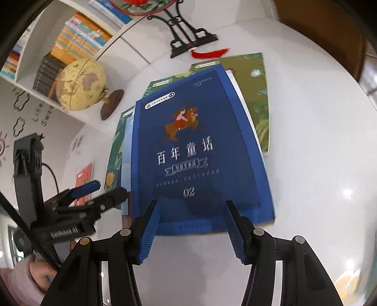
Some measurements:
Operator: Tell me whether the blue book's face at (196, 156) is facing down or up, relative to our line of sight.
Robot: Up.
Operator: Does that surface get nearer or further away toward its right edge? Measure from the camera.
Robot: Nearer.
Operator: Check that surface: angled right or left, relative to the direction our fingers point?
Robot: Left.
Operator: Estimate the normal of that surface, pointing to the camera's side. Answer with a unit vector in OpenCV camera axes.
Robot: x=-0.42, y=-0.33, z=-0.84
